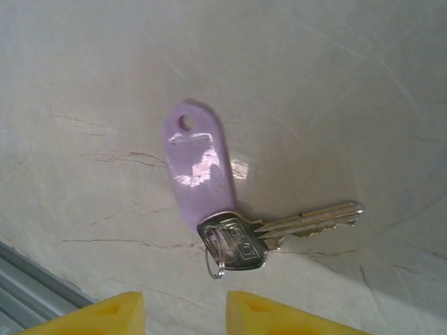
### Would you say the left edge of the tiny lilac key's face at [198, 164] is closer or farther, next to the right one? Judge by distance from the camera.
farther

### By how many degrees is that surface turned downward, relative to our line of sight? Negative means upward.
18

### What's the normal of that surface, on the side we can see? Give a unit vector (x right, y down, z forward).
x=-0.40, y=0.28, z=-0.87

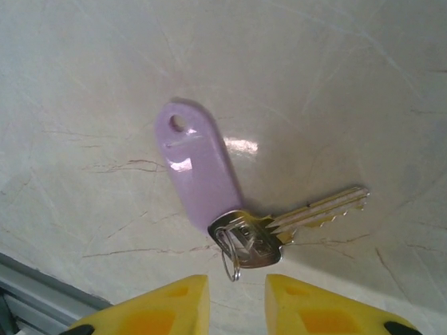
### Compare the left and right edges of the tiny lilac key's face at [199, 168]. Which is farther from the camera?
left

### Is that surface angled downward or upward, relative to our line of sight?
down

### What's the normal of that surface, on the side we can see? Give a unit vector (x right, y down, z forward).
x=-0.44, y=0.39, z=-0.81

